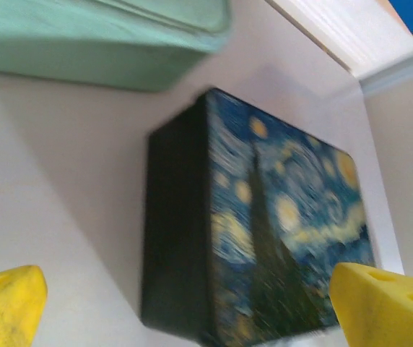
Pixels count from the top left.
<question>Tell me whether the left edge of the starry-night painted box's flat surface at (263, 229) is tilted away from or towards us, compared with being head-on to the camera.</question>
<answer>Towards</answer>
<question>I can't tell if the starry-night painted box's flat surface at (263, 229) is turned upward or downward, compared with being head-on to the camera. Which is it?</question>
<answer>Up</answer>
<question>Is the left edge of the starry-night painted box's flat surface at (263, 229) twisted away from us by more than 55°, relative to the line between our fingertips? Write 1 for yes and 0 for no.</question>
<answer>0</answer>
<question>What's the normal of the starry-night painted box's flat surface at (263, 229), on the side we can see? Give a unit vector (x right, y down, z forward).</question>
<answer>x=0.66, y=-0.25, z=-0.71</answer>
